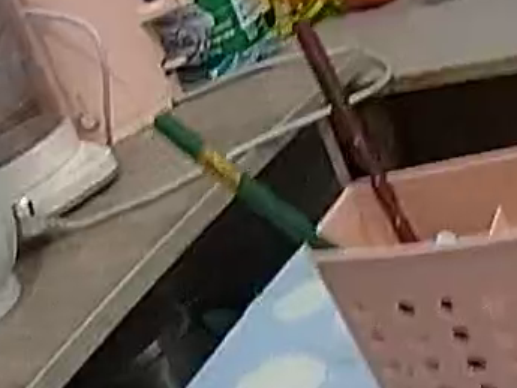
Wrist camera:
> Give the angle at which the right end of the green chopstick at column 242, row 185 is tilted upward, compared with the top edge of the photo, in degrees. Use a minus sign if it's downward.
-38
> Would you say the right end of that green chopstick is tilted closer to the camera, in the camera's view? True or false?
false
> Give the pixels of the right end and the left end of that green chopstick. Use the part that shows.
column 330, row 253 and column 155, row 116
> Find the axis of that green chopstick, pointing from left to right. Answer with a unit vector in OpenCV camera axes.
(0.76, 0.58, 0.29)
